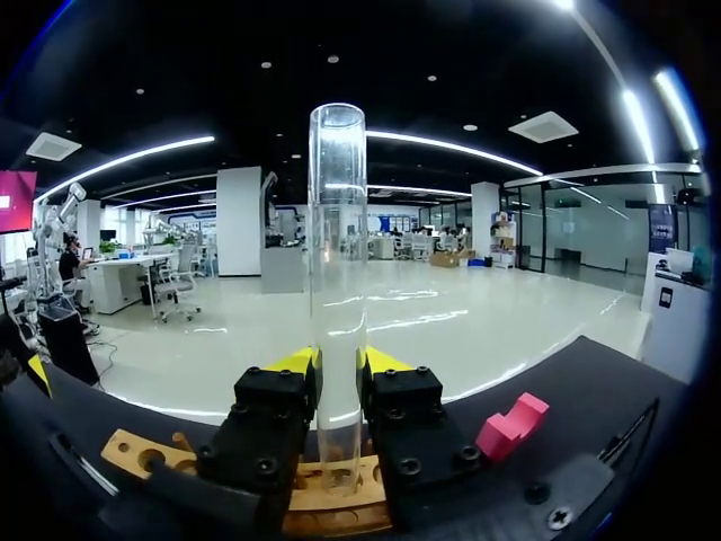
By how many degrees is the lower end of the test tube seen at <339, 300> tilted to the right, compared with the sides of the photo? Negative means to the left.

0

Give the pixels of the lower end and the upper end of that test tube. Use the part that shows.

<341, 493> and <341, 104>

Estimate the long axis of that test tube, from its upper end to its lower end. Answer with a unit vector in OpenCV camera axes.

[-0.01, 1.00, 0.06]

